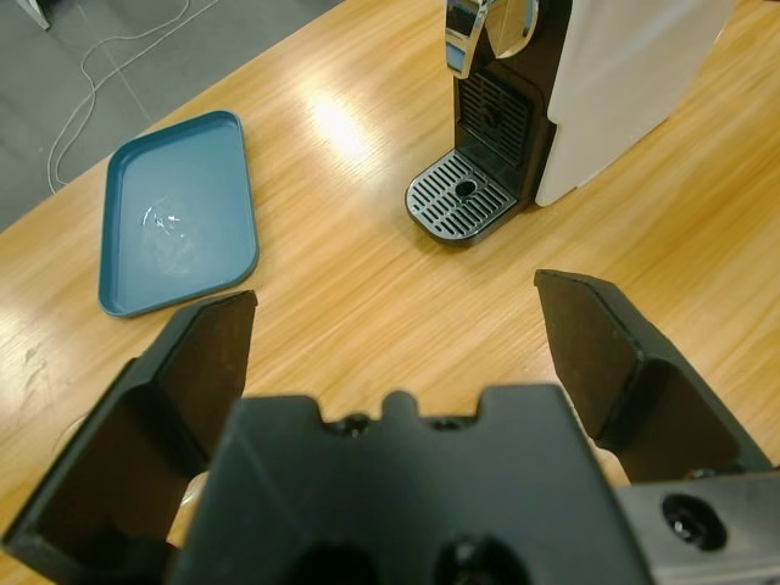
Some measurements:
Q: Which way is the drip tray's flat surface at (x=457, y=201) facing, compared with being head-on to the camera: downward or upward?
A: Upward
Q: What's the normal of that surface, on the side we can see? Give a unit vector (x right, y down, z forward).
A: (-0.19, -0.37, -0.91)
